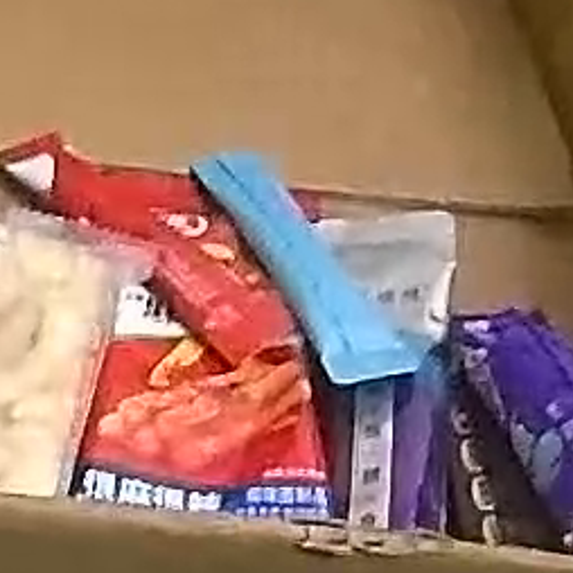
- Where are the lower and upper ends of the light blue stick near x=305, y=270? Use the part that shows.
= x=397, y=395 and x=211, y=147
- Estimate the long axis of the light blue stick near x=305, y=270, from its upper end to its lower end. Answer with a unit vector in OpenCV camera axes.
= [0.42, 0.57, -0.71]
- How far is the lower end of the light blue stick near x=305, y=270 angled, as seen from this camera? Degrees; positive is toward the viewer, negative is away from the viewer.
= 46
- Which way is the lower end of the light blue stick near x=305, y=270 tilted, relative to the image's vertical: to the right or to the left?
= Right
